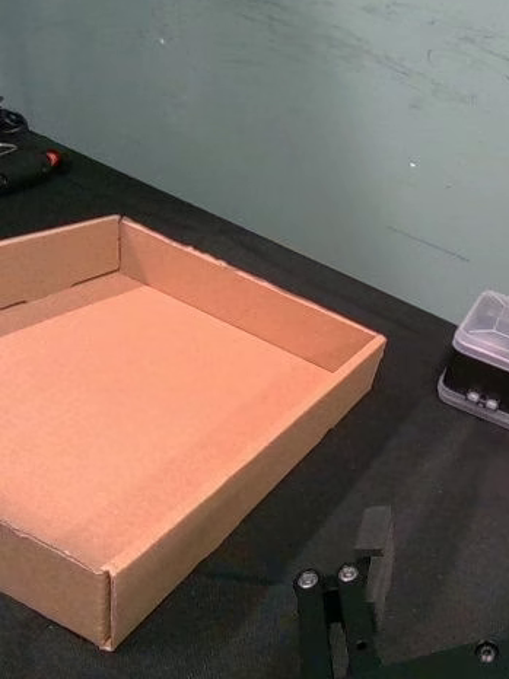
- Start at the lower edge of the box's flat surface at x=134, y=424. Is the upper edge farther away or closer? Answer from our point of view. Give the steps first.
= Normal (right, down, forward): [0.13, -0.83, -0.54]
Result: farther away
